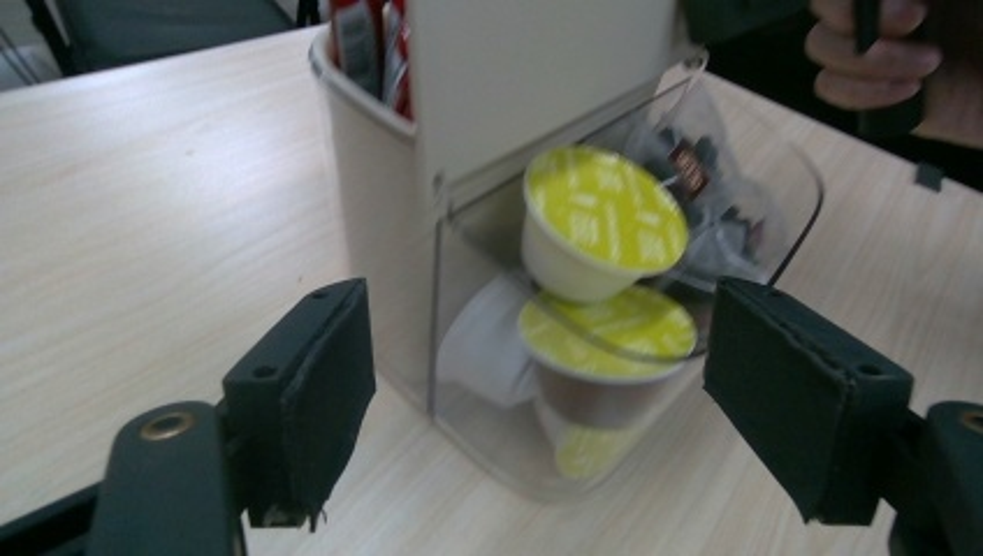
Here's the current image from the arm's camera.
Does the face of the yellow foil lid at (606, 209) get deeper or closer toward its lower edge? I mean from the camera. Closer
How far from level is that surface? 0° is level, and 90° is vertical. 6 degrees
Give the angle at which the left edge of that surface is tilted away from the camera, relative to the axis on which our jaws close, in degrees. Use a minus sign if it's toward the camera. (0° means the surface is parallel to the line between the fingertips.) -12
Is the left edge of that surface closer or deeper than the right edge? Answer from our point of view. Closer
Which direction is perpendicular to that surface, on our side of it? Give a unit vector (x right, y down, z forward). [0.21, -0.62, -0.76]
